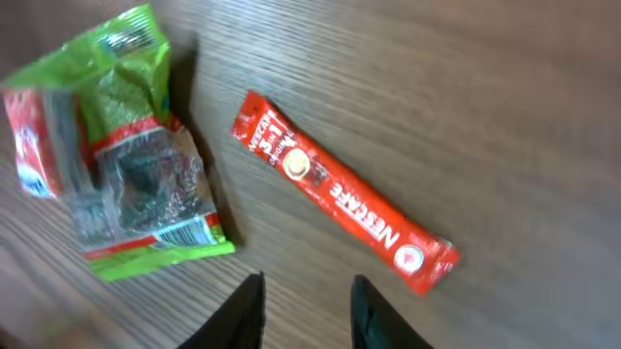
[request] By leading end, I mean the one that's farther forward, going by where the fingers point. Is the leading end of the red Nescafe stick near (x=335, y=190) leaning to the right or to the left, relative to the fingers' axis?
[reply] to the left
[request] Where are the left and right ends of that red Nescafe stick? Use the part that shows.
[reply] (x=237, y=105) and (x=441, y=281)
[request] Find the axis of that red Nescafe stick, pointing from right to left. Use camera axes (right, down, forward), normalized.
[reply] (-0.74, -0.64, 0.20)
